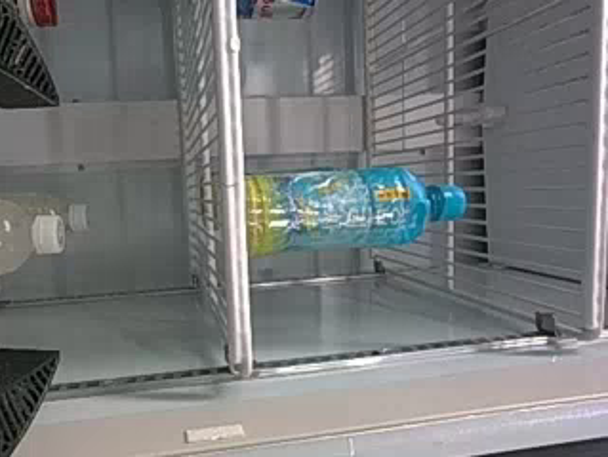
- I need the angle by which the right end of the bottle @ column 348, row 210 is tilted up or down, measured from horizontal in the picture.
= 3 degrees up
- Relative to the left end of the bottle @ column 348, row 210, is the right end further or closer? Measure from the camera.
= Further
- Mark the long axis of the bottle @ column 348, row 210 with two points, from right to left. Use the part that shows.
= column 466, row 204 and column 246, row 214
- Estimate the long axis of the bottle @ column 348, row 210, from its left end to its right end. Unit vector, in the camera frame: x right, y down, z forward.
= (0.93, -0.05, 0.37)
